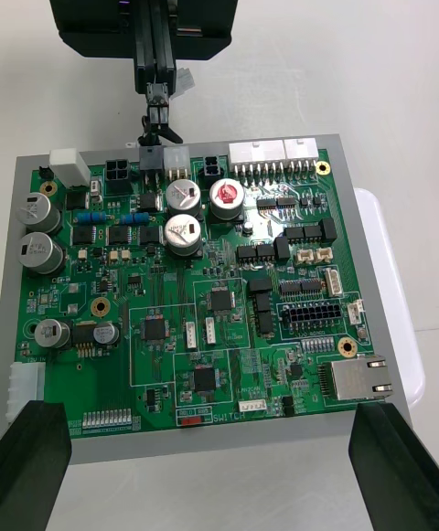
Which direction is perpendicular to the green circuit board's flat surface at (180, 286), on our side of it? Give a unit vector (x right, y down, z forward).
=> x=0.03, y=-0.26, z=-0.96
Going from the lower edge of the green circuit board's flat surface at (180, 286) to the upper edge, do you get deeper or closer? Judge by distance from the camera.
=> Deeper
